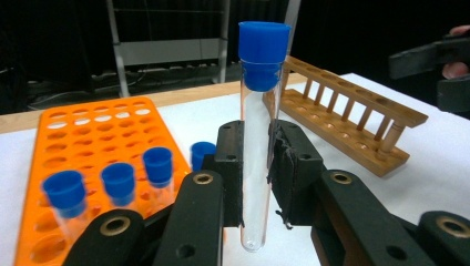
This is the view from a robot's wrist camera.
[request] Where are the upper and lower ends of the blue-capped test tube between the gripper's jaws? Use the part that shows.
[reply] x=262, y=21 and x=253, y=250
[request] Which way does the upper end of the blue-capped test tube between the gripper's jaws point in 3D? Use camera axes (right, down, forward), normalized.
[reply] (-0.01, -0.88, -0.47)
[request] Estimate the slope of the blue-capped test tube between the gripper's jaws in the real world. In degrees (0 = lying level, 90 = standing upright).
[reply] 82 degrees
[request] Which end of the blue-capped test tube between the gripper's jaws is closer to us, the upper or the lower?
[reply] Upper
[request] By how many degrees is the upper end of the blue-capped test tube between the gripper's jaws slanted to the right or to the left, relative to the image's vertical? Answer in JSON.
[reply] {"direction": "right", "degrees": 2}
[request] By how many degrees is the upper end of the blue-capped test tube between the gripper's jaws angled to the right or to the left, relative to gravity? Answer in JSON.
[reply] {"direction": "left", "degrees": 7}
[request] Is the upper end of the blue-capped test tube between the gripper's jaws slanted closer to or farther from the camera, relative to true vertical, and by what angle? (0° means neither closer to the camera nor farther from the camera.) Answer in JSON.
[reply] {"direction": "farther", "degrees": 5}
